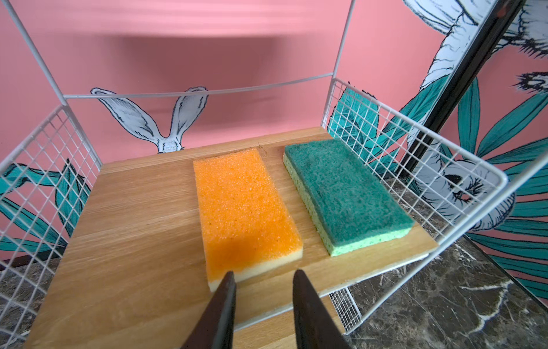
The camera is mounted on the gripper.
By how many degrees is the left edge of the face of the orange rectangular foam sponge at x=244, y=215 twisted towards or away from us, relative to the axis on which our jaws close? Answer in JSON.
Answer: {"direction": "away", "degrees": 1}
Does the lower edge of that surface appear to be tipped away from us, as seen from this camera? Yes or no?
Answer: no
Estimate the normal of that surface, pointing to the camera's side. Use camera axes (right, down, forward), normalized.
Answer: (0.03, -0.72, -0.70)
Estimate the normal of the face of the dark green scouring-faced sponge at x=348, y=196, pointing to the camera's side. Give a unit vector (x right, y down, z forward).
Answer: (0.03, -0.74, -0.68)
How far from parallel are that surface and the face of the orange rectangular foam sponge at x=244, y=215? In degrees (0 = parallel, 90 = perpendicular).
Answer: 2 deg
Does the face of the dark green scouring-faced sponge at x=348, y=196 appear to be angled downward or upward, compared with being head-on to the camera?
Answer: up
